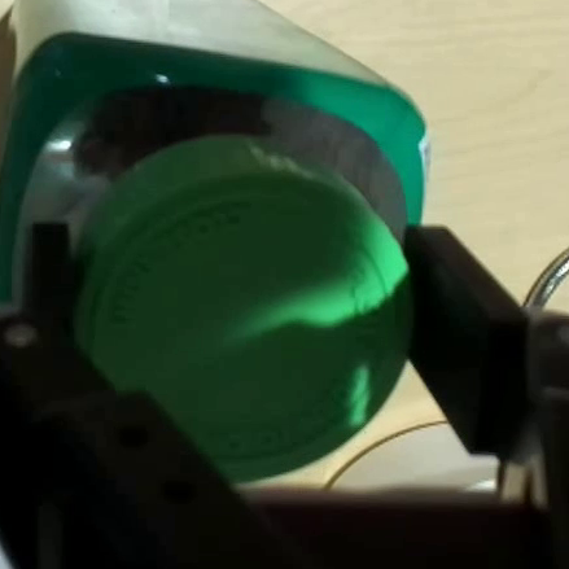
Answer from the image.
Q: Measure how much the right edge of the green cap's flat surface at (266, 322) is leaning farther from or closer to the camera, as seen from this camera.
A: farther by 18 degrees
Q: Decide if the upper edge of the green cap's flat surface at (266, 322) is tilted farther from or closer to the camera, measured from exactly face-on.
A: closer
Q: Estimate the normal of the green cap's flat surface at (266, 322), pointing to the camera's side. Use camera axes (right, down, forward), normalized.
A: [0.30, 0.31, -0.90]
